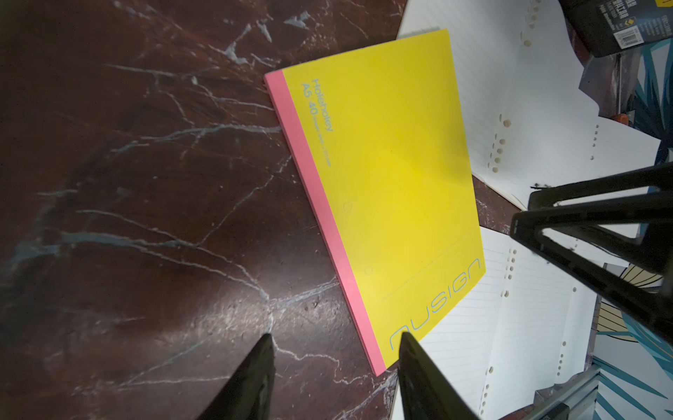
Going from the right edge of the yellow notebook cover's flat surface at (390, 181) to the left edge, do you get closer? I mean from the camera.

yes

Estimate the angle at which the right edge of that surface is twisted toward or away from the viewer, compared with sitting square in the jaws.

28° away

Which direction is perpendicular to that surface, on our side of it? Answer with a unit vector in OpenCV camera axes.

[0.47, 0.11, -0.88]

